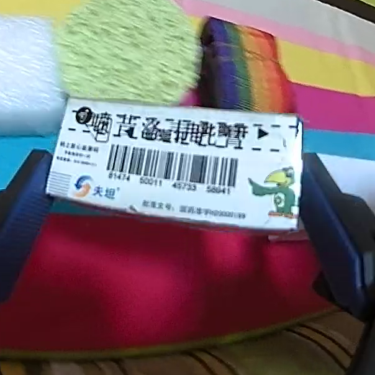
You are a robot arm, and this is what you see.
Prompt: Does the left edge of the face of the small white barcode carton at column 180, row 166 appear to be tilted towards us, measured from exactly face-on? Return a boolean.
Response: False

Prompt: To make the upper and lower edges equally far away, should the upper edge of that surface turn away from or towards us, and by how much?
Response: Turn it 16 deg towards us

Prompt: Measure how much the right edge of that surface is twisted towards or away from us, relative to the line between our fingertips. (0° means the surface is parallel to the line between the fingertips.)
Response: 11 deg towards

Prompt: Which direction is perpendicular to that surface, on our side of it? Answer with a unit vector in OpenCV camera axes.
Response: x=-0.14, y=-0.23, z=-0.96

